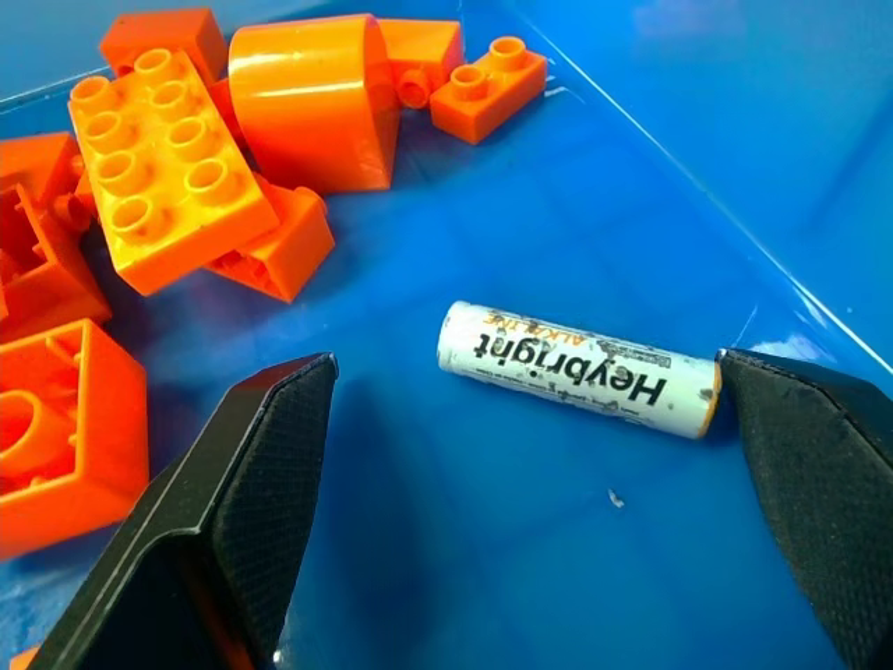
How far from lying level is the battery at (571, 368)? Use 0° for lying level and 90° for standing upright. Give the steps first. Ends: right (716, 407); left (441, 332)
Axis, left to right (right, down, forward): [0.93, 0.26, -0.26]
Up: [-0.10, -0.54, -0.84]
Result: 0 degrees.
